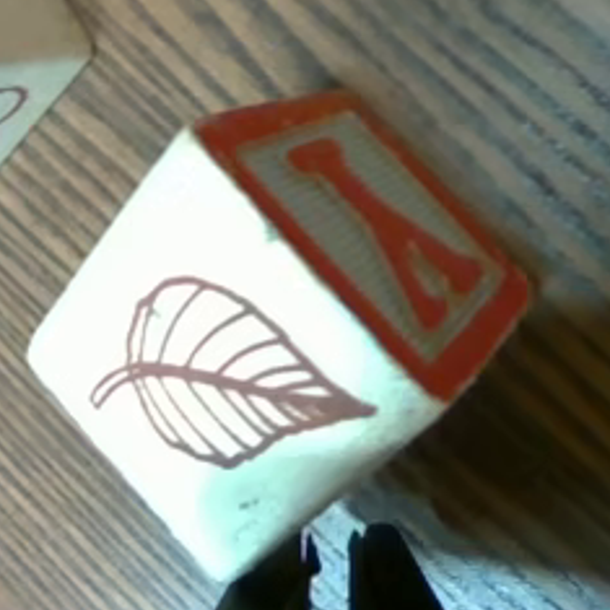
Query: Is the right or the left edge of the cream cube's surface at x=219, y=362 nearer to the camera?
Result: The right edge
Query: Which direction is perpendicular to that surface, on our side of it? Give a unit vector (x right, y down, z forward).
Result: x=-0.45, y=0.30, z=-0.84
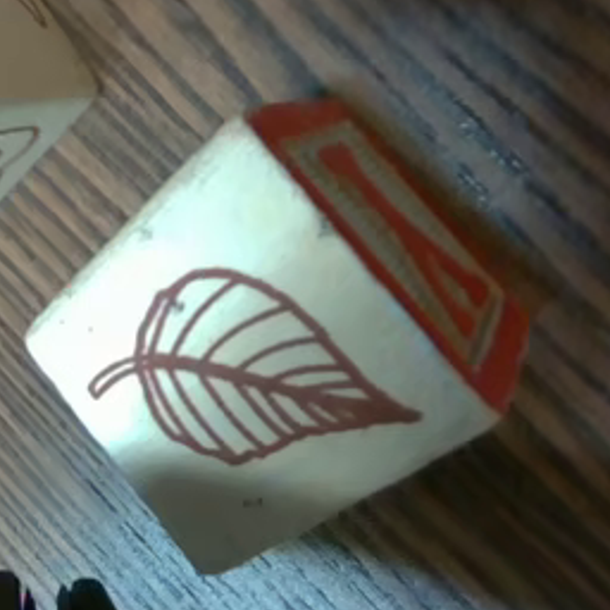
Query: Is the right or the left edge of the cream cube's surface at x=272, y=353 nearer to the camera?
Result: The right edge
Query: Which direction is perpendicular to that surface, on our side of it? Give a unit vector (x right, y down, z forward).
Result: x=-0.26, y=0.26, z=-0.93
